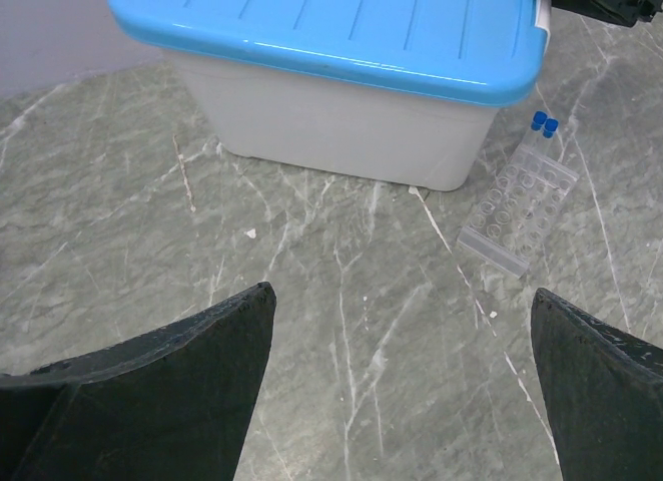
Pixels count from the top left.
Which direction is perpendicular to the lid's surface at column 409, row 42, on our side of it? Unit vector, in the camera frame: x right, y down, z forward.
x=-0.08, y=-0.46, z=-0.88

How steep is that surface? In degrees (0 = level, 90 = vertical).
3°

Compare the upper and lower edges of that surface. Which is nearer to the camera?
lower

